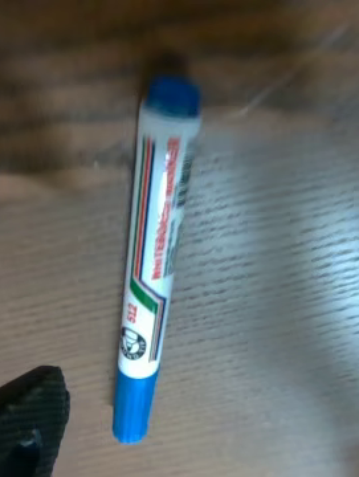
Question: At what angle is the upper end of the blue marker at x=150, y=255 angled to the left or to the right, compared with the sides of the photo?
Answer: Right by 6°.

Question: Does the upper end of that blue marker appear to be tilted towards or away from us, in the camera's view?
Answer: Towards.

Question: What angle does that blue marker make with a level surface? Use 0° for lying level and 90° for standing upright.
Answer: 1°.

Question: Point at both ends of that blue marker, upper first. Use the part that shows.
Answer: x=171, y=75 and x=130, y=443

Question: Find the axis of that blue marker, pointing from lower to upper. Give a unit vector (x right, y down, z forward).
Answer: [0.12, -0.87, -0.49]

